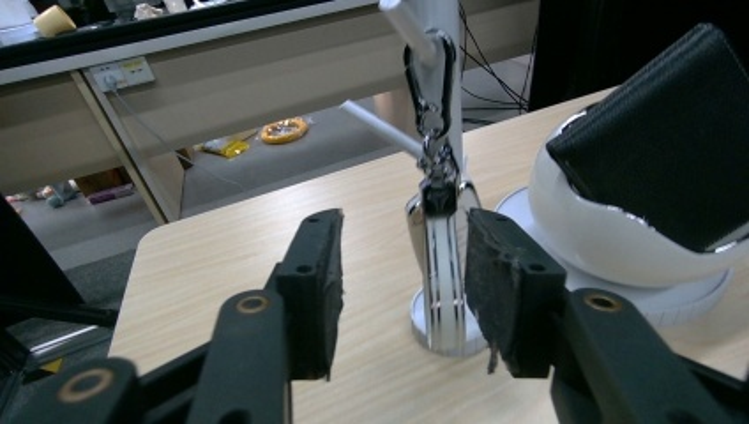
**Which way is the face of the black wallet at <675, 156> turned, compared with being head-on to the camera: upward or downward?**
Downward.

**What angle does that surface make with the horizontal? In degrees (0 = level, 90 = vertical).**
73°.

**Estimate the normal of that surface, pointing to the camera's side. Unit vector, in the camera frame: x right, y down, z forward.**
[-0.08, 0.31, -0.95]

